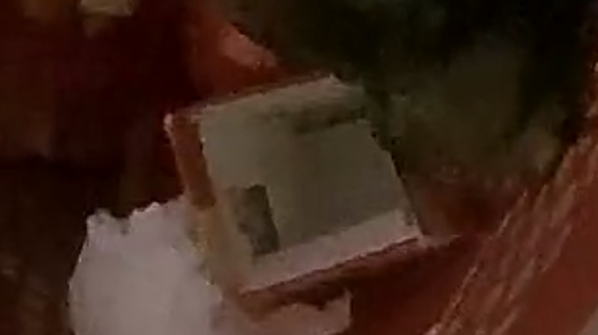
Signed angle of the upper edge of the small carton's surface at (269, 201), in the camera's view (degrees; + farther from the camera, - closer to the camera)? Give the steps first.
Normal (right, down, forward): [0.00, -0.13, -0.99]
Result: 6
